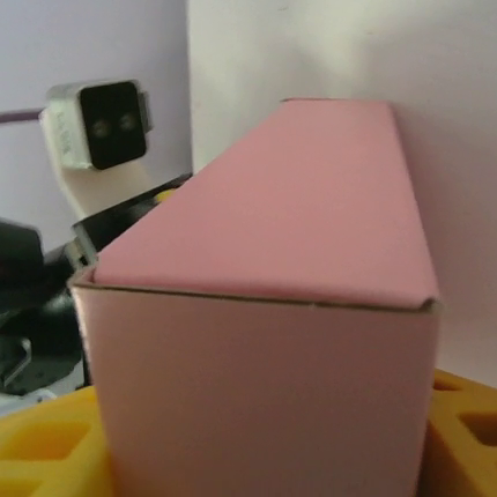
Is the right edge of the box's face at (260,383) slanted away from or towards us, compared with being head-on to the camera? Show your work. Normal (right, down, forward): (-0.18, 0.40, -0.90)
Result: Towards us
